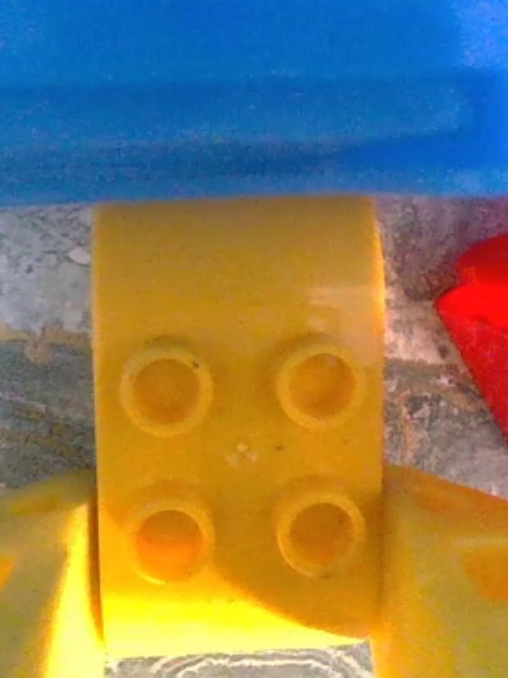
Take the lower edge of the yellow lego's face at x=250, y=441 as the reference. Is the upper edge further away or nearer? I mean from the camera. Nearer.
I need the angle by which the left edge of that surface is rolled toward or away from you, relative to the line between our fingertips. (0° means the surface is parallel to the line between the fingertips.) 3 degrees toward.
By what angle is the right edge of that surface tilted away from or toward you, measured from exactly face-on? 5 degrees away.
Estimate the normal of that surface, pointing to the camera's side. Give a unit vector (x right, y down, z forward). [0.08, 0.21, -0.97]
